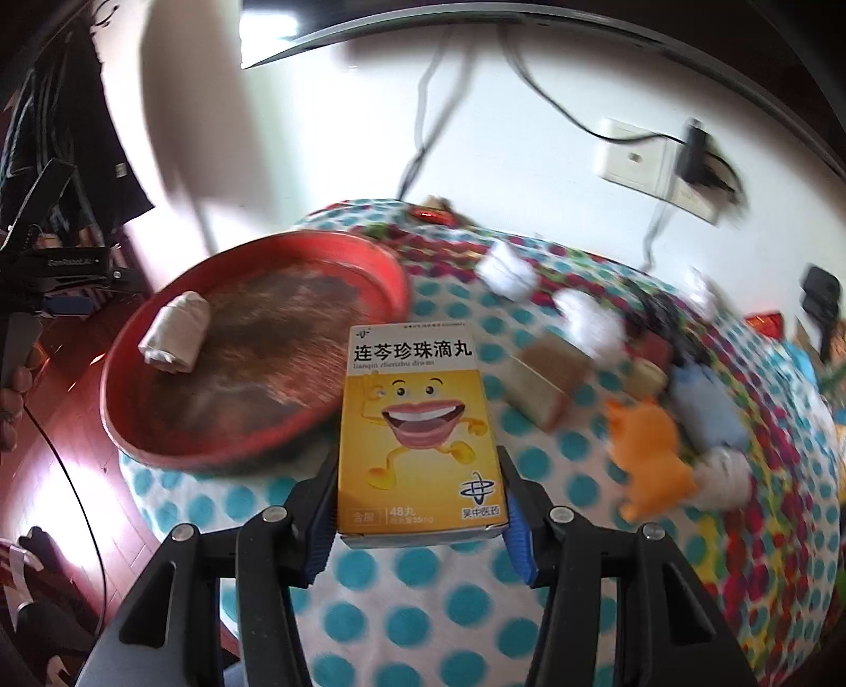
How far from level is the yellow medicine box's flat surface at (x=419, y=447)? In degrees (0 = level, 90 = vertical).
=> 6 degrees.
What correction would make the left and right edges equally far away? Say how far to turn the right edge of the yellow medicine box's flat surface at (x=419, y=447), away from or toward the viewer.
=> 0 degrees.
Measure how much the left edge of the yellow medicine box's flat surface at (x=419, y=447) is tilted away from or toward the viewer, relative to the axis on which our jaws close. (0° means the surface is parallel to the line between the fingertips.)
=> 0 degrees.
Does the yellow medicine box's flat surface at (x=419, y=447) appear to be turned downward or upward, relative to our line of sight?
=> Up.
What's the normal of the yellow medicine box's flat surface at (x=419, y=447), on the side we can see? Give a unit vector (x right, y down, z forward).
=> [0.01, -0.66, -0.75]
